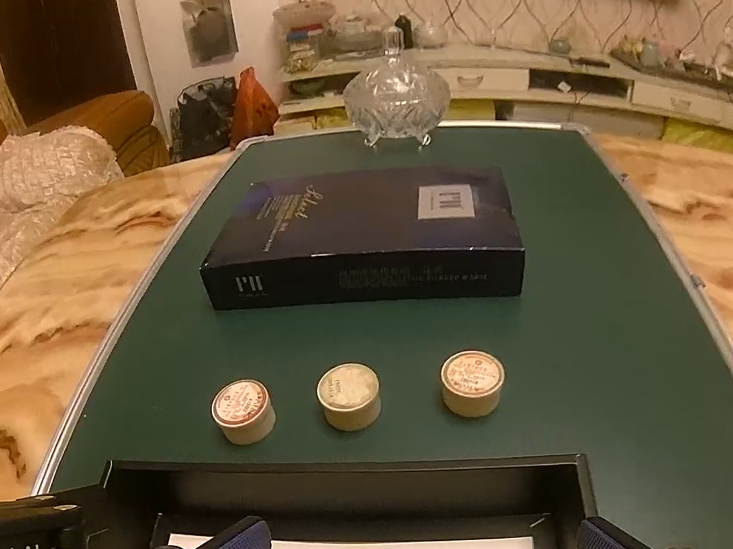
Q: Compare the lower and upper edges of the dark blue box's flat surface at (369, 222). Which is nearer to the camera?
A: lower
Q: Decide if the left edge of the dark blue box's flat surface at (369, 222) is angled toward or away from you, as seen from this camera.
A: away
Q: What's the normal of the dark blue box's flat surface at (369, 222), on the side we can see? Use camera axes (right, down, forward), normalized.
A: (-0.12, -0.80, -0.59)
